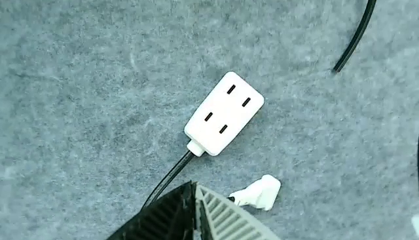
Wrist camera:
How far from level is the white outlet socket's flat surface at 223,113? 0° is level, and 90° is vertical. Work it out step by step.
Normal (right, down, forward): [-0.01, 0.07, -1.00]
Up: [0.07, 0.12, -0.99]
Result: 5°
